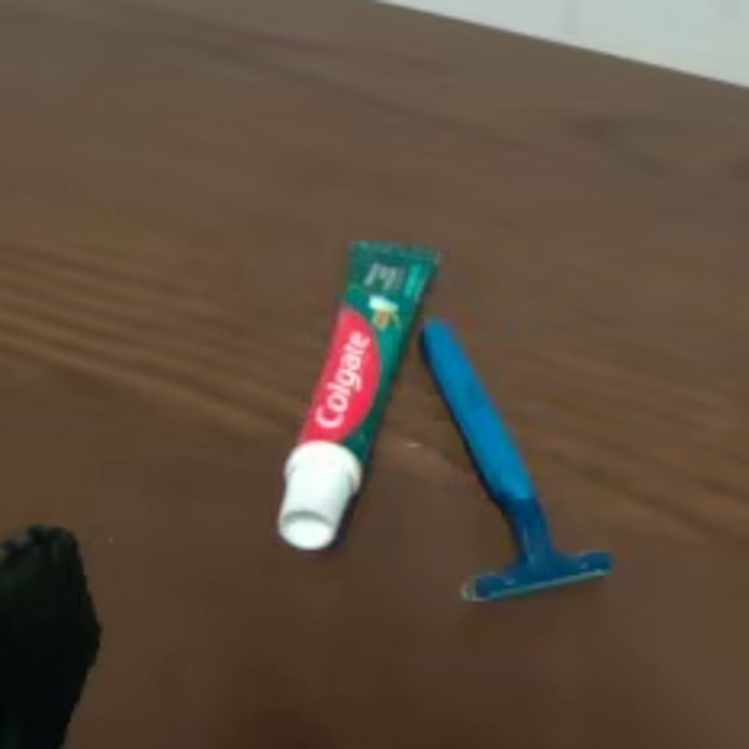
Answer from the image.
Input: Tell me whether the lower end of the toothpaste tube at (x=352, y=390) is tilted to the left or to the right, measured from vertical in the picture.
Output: to the left
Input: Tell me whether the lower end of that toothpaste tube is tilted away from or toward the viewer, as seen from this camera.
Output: toward the viewer
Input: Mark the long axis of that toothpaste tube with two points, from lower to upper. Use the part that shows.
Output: (x=304, y=548) and (x=398, y=241)
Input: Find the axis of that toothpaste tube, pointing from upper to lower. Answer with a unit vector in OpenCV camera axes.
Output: (-0.17, 0.62, -0.76)
